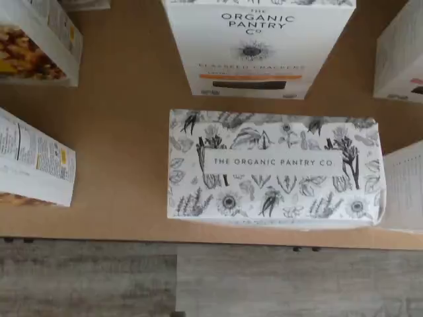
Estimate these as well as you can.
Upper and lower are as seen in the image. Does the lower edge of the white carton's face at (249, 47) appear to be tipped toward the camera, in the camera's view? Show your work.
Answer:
Normal (right, down, forward): [-0.03, 0.98, -0.19]
Result: No.
